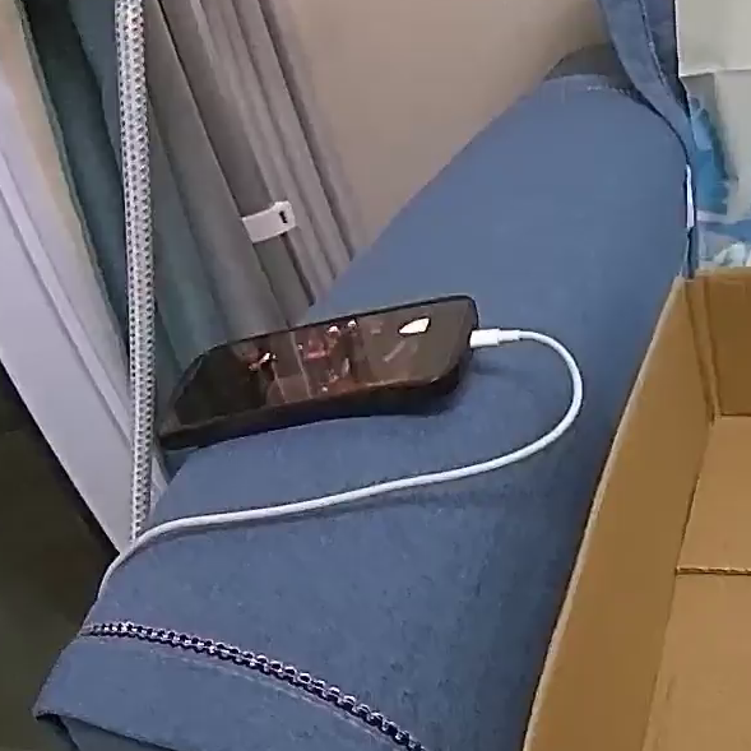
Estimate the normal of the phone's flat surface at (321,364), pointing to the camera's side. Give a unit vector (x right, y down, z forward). [-0.31, -0.80, -0.51]
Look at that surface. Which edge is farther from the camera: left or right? The left edge.
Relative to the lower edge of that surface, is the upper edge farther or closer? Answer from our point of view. Farther.
